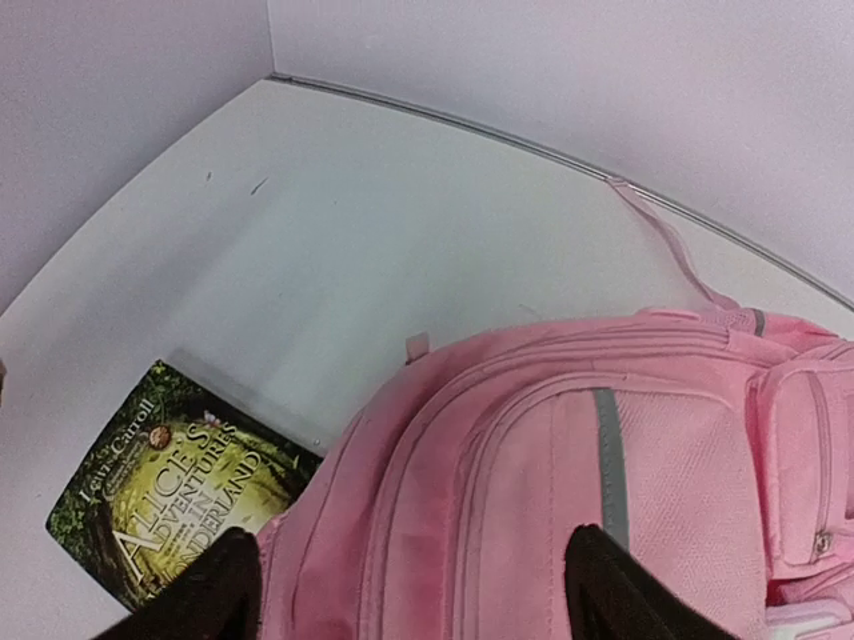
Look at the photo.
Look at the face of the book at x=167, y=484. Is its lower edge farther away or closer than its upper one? closer
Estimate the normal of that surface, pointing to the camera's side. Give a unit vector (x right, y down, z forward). [0.07, -0.55, -0.83]
